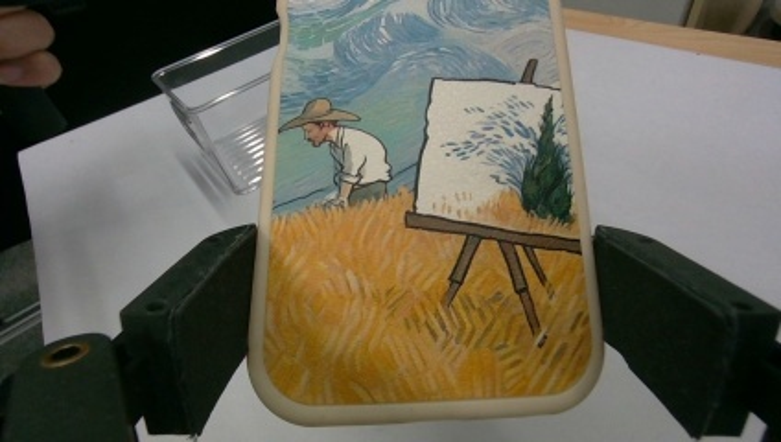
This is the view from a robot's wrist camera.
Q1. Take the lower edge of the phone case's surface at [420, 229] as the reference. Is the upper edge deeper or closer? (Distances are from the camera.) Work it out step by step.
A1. Normal (right, down, forward): [-0.02, -0.23, -0.97]
Result: deeper

